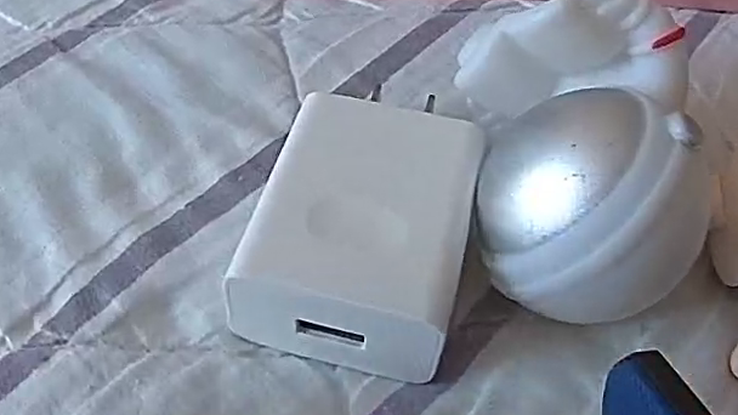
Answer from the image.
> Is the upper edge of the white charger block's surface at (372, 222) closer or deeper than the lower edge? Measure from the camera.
Deeper.
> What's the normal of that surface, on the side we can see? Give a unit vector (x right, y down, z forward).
[0.03, -0.61, -0.79]
